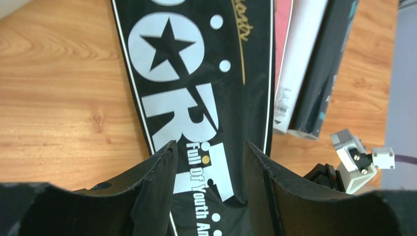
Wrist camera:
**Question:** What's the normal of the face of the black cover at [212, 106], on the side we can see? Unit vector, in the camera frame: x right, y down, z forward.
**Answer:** [0.09, 0.14, -0.99]

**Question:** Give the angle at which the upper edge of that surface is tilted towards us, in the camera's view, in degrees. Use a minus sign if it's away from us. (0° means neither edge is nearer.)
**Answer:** 5

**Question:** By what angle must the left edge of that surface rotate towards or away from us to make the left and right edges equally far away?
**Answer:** turn it 6° away from us

